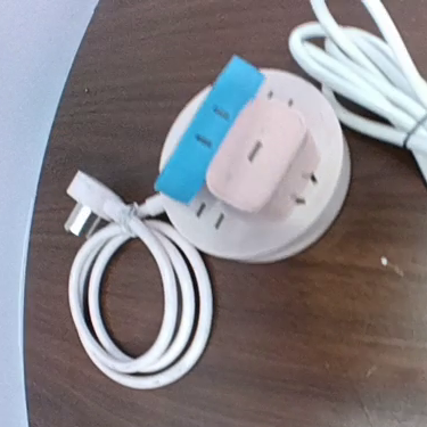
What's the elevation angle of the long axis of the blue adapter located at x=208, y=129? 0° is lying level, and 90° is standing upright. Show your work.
Ends: upper x=250, y=63; lower x=171, y=197
Axis, lower to upper (right, down, forward): [0.46, -0.88, -0.09]
Up: [-0.45, -0.17, -0.88]
Result: 2°.
